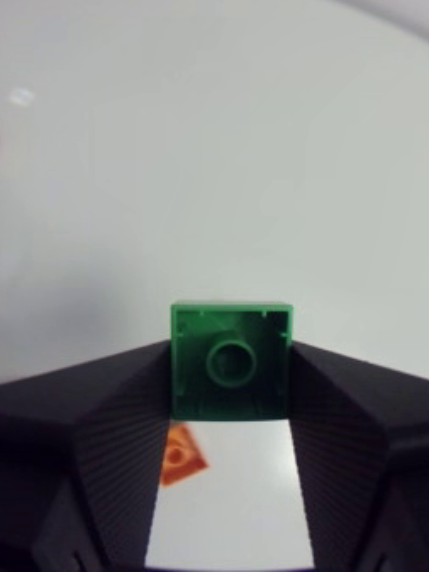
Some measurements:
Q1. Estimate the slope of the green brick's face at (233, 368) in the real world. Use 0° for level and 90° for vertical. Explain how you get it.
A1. Normal (right, down, forward): x=-0.03, y=0.00, z=-1.00
Up: x=0.09, y=-0.21, z=-0.97
Result: 14 deg

